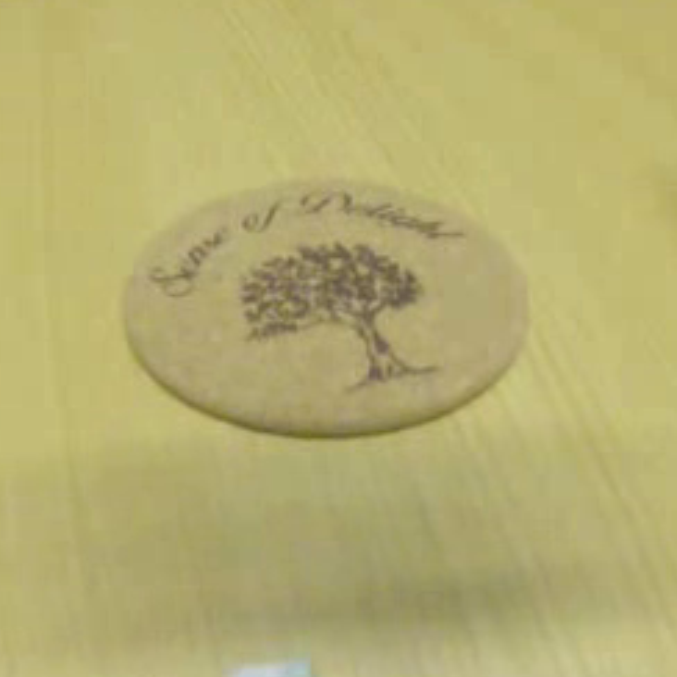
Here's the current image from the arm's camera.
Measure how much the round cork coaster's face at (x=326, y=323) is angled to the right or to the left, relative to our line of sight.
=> To the right by 1°.
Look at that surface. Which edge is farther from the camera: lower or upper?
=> The upper edge.
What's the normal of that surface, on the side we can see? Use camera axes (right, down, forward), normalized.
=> x=0.03, y=-0.68, z=-0.73
